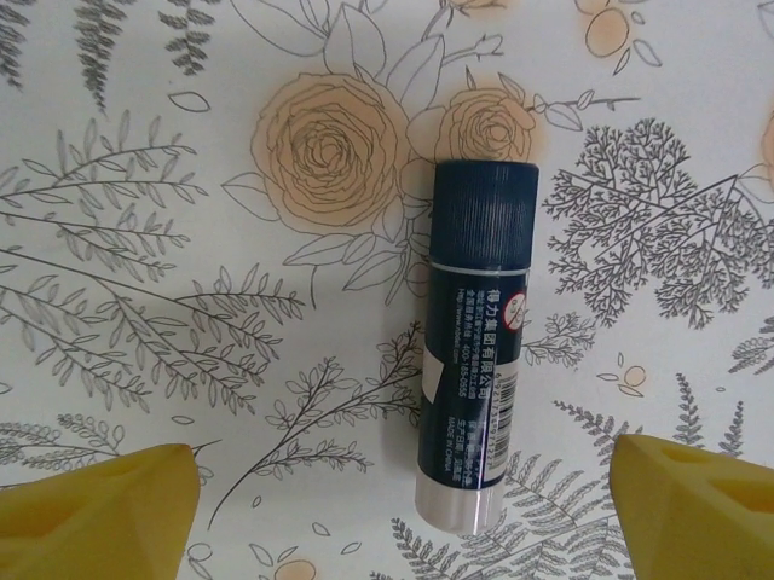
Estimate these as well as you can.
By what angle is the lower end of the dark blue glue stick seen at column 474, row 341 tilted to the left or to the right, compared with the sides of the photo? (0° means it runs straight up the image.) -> left by 6 deg
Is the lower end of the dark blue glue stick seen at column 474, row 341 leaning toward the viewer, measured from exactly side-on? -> nope
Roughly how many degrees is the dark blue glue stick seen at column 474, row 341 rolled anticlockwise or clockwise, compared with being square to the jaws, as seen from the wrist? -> clockwise by 5 deg
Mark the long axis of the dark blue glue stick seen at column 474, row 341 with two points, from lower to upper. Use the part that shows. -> column 452, row 532 and column 494, row 161
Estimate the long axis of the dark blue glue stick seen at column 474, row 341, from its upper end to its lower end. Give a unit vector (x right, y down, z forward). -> x=-0.06, y=0.97, z=0.22
